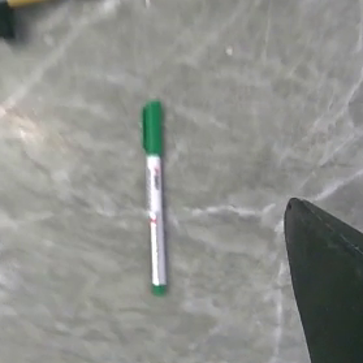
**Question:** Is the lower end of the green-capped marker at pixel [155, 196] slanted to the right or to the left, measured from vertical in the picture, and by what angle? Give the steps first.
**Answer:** Ends: lower [160, 294]; upper [150, 100]
Result: 3° to the right

